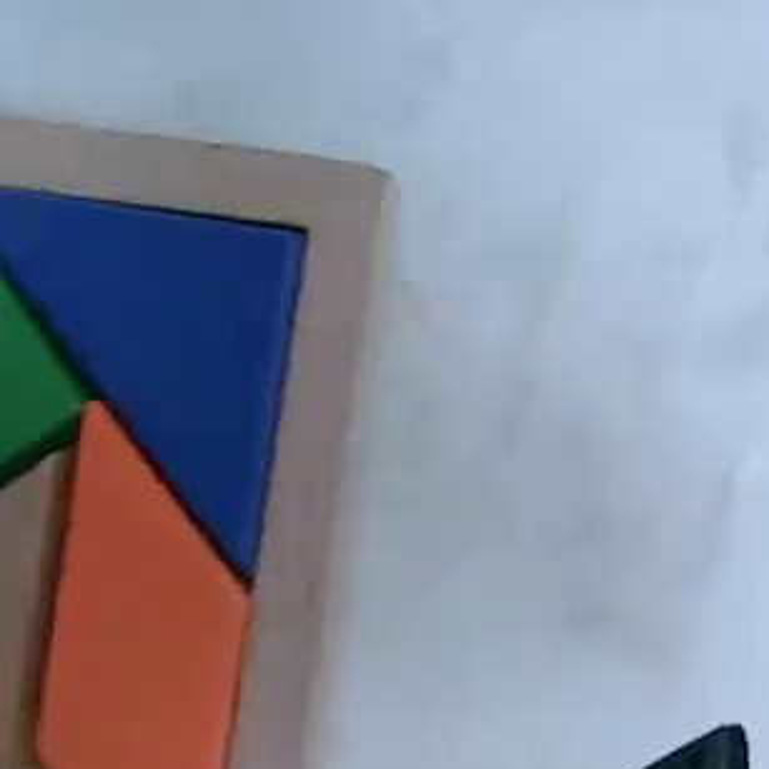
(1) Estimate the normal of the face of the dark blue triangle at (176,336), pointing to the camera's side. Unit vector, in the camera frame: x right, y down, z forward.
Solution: (-0.29, -0.16, -0.94)
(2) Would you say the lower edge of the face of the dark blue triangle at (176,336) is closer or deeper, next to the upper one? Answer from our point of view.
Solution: closer
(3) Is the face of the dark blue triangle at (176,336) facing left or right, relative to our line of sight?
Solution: left
